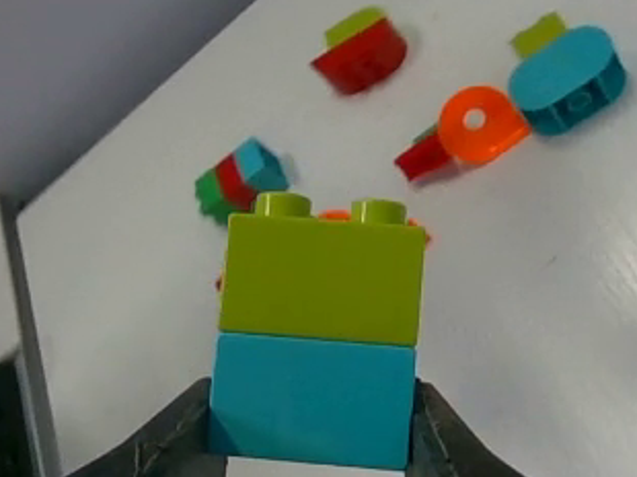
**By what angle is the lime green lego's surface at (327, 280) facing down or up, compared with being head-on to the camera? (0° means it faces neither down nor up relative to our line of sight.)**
up by 8 deg

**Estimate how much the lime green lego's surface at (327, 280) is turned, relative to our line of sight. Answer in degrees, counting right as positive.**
-4

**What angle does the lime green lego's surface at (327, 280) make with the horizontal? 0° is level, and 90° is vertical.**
33 deg

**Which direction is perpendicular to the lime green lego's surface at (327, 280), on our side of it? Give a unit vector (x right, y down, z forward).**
x=-0.07, y=-0.18, z=-0.98

